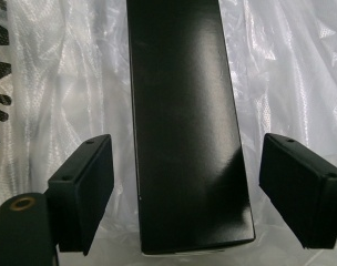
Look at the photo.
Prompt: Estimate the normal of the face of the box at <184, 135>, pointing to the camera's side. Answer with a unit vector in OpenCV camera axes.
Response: (0.09, -0.28, -0.96)

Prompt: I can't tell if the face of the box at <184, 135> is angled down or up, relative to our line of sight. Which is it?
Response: Up

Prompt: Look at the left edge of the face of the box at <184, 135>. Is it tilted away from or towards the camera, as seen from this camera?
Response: Towards the camera

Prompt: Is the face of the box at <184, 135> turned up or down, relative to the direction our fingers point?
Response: Up

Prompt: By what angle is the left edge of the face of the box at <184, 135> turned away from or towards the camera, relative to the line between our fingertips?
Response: 4° towards the camera

